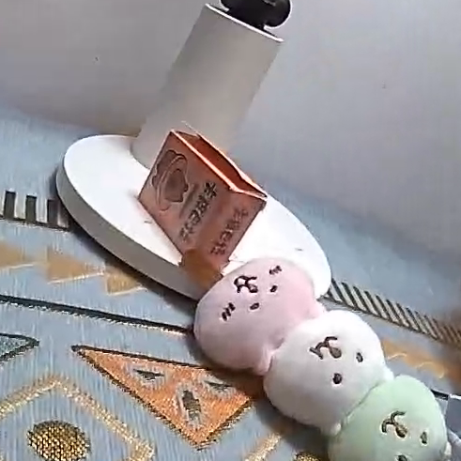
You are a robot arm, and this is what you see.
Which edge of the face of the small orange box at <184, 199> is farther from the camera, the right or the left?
the left edge
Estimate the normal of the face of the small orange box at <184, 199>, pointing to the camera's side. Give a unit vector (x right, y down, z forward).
[-0.71, -0.14, -0.69]
